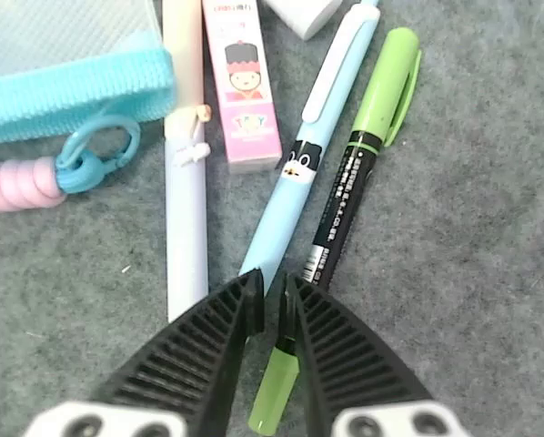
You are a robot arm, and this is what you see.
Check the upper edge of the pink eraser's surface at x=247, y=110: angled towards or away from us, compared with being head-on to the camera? away
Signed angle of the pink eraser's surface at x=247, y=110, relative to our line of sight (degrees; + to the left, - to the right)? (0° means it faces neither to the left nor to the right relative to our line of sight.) -1
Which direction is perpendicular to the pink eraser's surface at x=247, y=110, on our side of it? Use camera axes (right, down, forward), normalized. x=0.07, y=-0.10, z=-0.99
